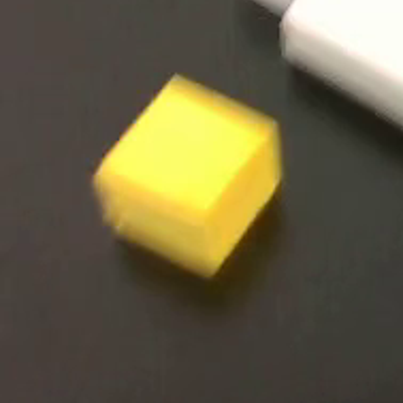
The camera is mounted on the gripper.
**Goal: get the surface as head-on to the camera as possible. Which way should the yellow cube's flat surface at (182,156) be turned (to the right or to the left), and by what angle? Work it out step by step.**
Normal (right, down, forward): (-0.07, -0.48, -0.88)
Result: Turn it 5° to the right.

